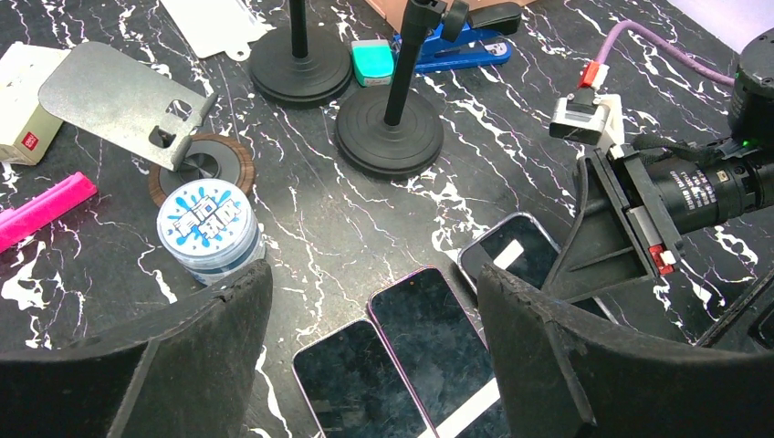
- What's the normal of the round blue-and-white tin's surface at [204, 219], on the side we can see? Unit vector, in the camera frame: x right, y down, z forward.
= x=0.12, y=-0.43, z=-0.90
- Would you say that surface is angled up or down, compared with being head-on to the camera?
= up
